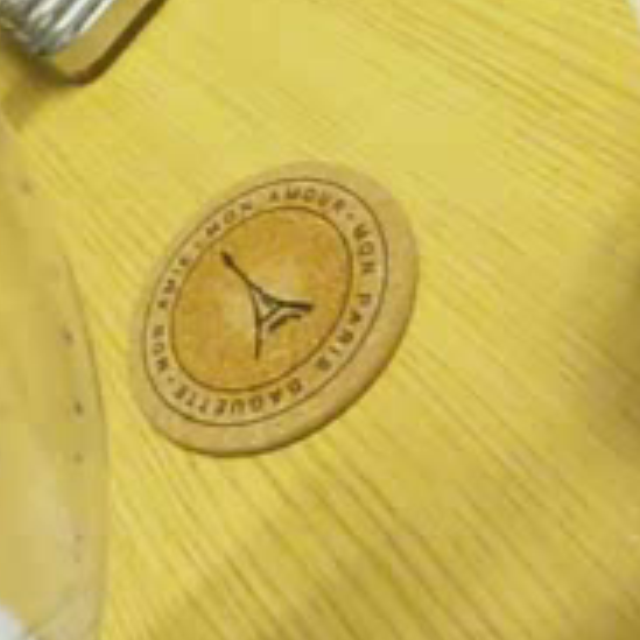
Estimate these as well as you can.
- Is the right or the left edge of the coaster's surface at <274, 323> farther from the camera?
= Left.
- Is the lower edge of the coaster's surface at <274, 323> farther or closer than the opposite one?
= Closer.
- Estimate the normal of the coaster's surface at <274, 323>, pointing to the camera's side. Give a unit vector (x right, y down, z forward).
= (-0.52, -0.44, -0.73)
